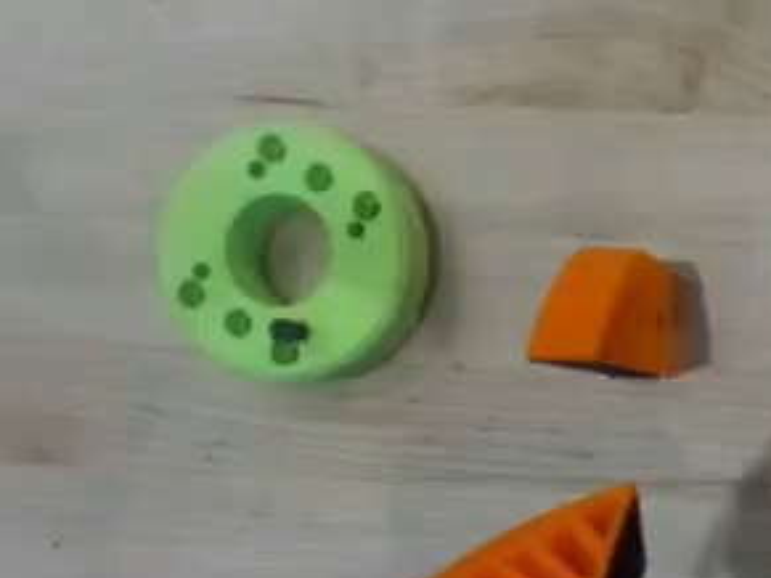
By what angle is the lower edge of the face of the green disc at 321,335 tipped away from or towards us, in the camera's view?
5° towards

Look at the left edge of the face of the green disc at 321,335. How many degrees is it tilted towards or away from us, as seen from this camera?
31° away

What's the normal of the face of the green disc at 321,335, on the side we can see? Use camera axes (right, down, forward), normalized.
(-0.47, -0.12, -0.88)

